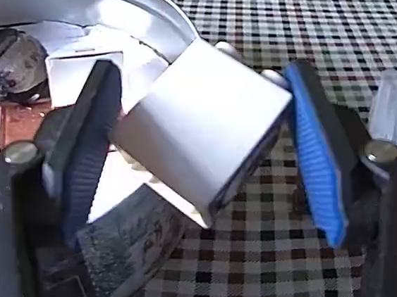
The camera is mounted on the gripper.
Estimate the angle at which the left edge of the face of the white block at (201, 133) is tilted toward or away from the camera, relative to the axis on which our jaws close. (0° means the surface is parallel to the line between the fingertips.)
4° away.

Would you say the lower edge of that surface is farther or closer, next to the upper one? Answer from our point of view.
Closer.

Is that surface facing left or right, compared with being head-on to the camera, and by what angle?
3° left.

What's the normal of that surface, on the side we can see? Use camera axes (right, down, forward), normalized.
(-0.06, -0.23, -0.97)

